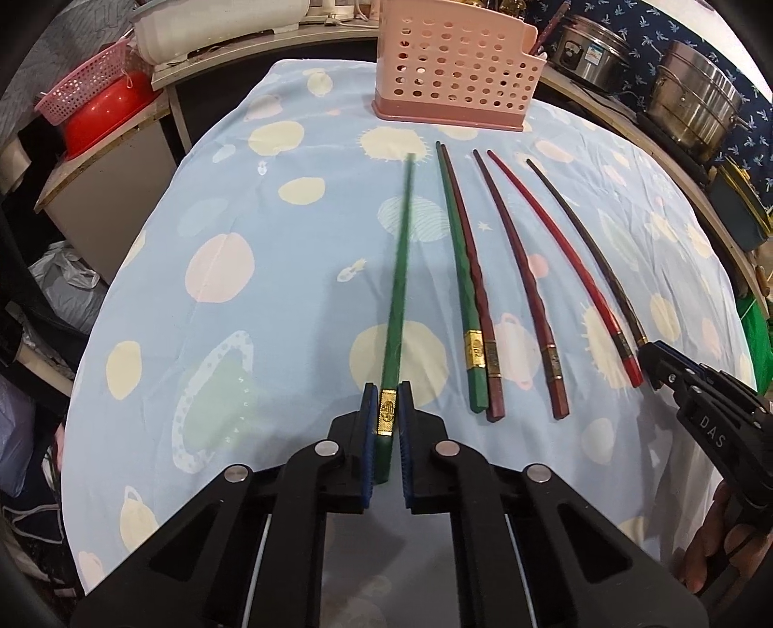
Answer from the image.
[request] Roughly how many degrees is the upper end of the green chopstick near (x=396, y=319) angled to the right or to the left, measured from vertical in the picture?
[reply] 6° right
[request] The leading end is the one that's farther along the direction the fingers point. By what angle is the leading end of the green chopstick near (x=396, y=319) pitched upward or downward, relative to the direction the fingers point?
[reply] 43° up
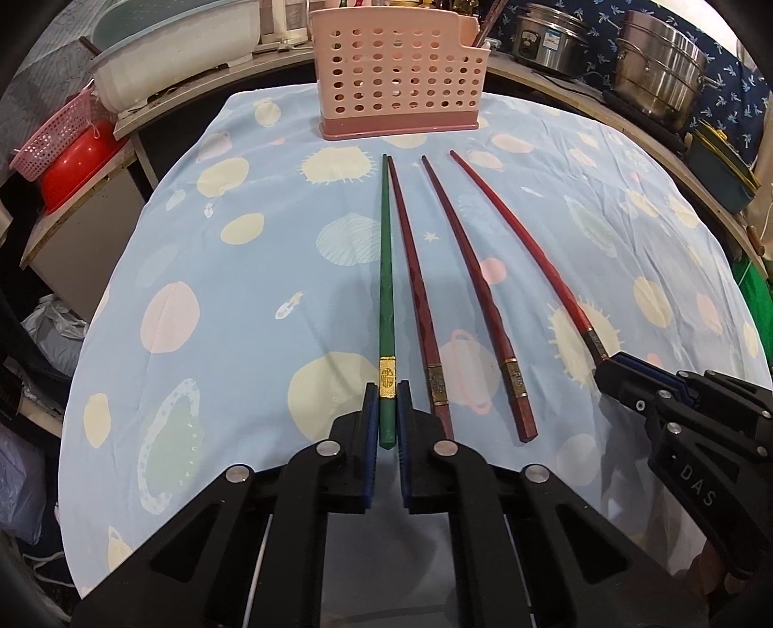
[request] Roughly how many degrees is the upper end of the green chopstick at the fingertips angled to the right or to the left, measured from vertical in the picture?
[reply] 1° left
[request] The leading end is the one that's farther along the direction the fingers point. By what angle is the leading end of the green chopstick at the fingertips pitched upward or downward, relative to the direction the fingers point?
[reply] 40° up
